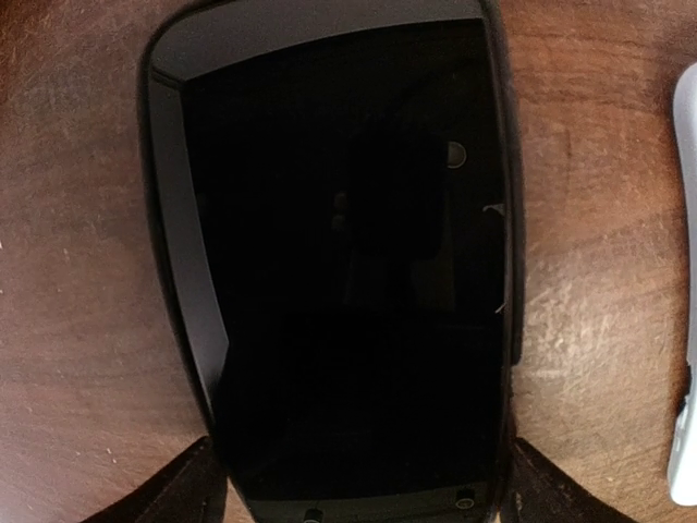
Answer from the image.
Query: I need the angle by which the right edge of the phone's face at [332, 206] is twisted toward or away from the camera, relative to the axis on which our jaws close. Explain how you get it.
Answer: Normal (right, down, forward): x=-0.14, y=0.23, z=-0.96
Line between the fingertips: x=1.00, y=0.00, z=-0.04
Result: 6° toward
